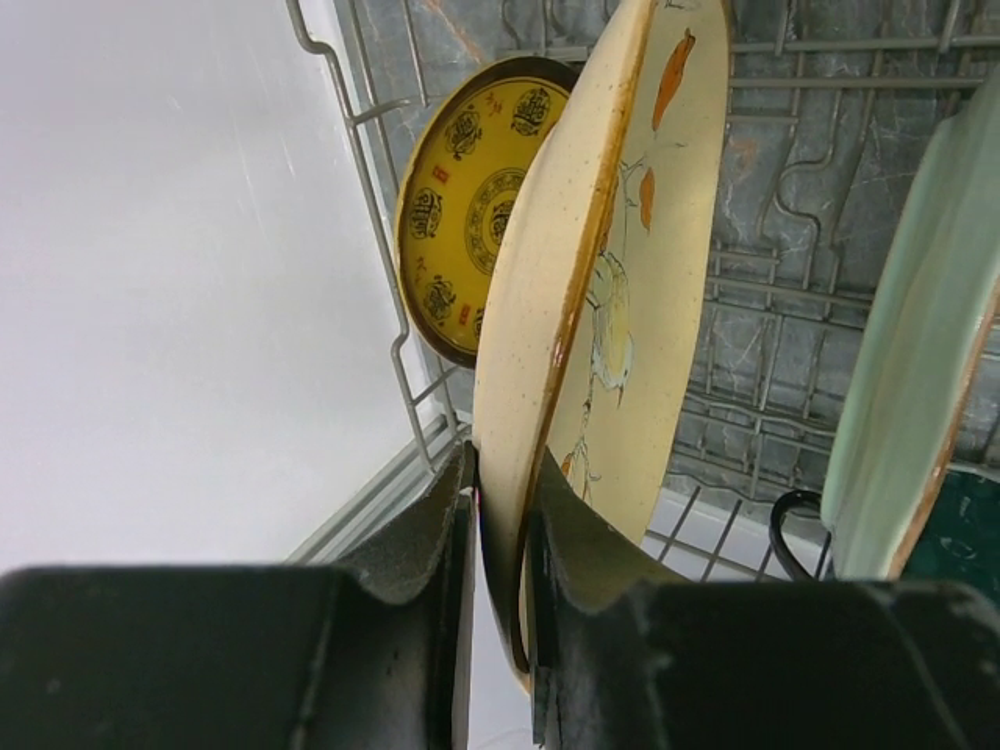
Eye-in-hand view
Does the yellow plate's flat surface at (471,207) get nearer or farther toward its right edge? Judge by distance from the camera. farther
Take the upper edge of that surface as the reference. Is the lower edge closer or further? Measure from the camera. further
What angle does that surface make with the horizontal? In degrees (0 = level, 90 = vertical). 79 degrees
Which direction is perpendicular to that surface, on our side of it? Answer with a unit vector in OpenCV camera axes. [0.69, 0.36, -0.62]
